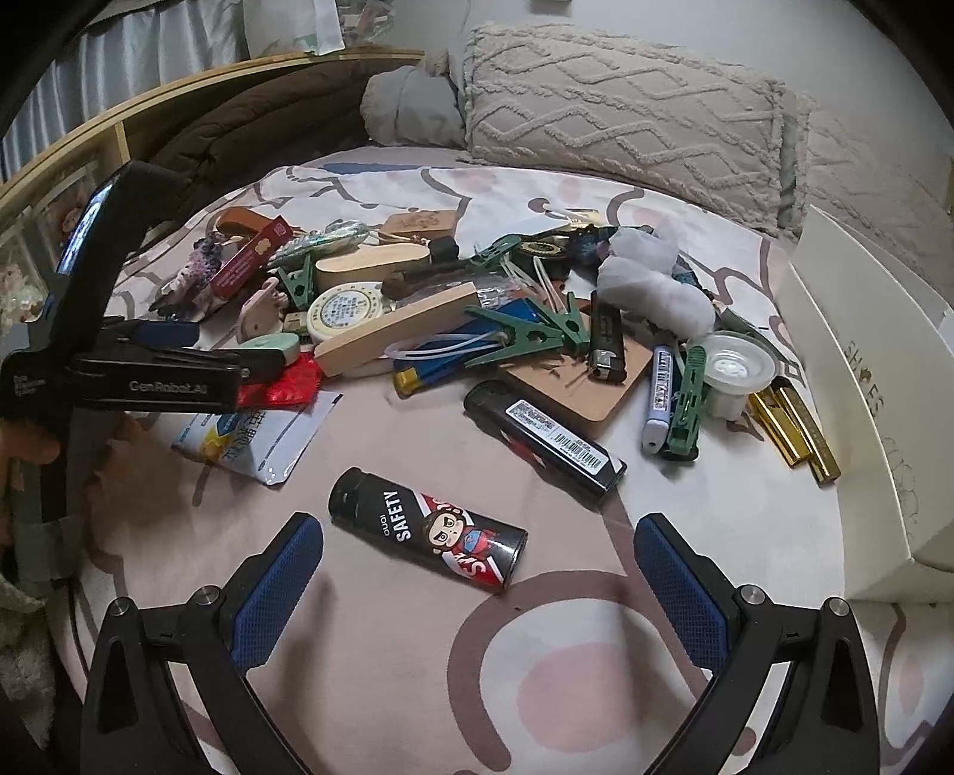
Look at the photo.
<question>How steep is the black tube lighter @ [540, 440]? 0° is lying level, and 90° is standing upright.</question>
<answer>1°</answer>
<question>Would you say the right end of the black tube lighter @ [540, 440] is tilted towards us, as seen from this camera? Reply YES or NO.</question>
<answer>YES</answer>
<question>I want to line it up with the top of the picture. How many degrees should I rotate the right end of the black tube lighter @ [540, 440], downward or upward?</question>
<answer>Turn it 35° upward</answer>
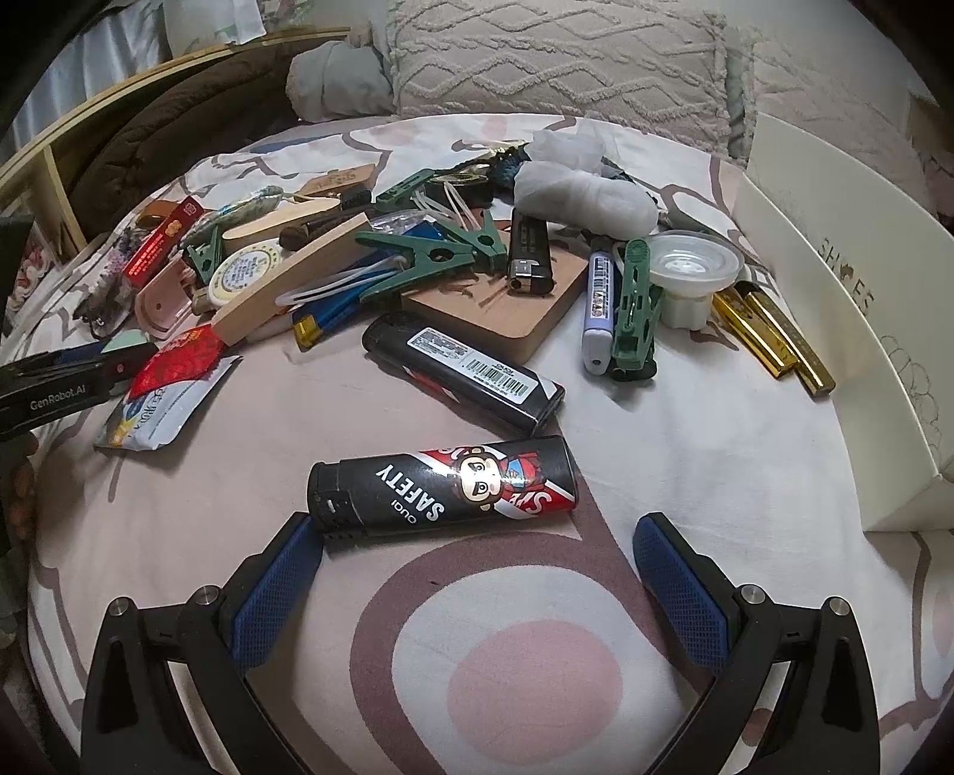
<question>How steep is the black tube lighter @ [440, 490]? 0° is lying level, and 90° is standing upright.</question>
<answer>0°</answer>
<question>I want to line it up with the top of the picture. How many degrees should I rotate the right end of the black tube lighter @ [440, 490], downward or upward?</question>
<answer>Turn it 9° downward</answer>
